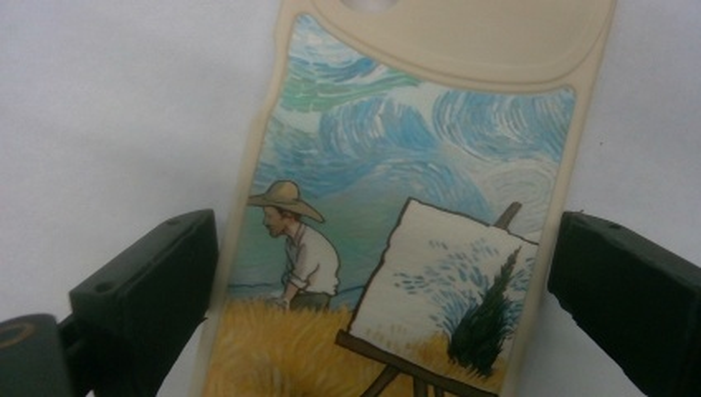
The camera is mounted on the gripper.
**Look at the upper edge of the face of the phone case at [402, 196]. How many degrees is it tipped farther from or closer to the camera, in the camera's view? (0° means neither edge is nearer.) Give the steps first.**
Normal (right, down, forward): x=0.01, y=-0.02, z=-1.00
Result: 2° farther

